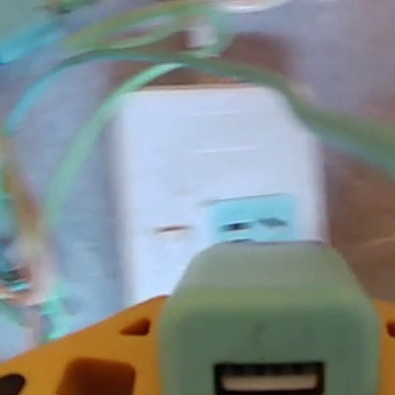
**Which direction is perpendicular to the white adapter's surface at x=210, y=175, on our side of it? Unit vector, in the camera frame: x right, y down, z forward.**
[0.07, 0.03, -1.00]

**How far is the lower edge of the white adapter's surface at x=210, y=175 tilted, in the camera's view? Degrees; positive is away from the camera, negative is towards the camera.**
0

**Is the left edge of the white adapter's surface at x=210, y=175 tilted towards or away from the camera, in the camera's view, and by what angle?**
Towards the camera by 6°.

